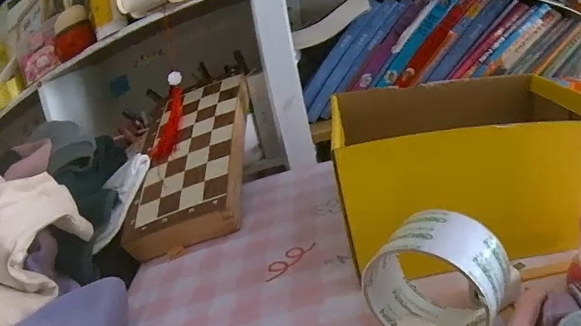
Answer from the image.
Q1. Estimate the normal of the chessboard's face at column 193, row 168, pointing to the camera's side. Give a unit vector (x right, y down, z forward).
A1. [-0.26, -0.69, -0.68]

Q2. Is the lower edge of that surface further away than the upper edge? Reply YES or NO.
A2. NO

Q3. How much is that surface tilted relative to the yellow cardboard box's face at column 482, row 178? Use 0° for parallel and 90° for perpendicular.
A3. 65°

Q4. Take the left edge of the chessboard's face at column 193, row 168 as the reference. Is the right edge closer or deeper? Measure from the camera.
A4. closer

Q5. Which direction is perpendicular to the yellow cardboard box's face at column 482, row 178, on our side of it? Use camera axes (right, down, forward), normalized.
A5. [-0.06, 0.34, -0.94]

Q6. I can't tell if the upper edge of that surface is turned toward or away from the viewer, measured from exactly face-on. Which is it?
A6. toward the viewer

